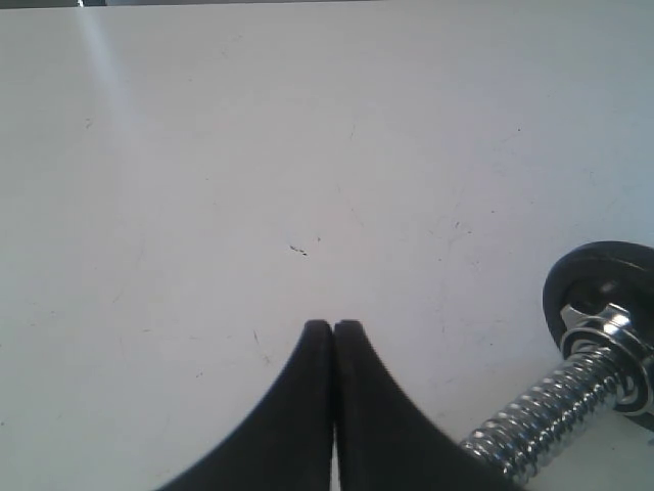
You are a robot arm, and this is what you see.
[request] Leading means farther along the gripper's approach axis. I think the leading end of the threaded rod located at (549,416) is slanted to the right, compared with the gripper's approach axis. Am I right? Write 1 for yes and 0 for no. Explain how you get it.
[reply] Ends: right (619,358); left (482,473)
Axis, left to right (right, down, forward): (0.83, -0.42, 0.38)
Fingers: (0.00, -0.39, 0.92)
Result: 1
